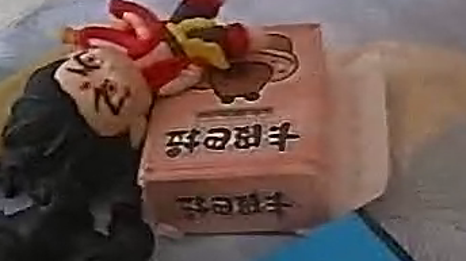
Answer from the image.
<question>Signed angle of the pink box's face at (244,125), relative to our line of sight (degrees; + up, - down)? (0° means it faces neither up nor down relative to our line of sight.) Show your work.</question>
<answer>Normal (right, down, forward): x=-0.15, y=-0.72, z=-0.67
Result: 47</answer>
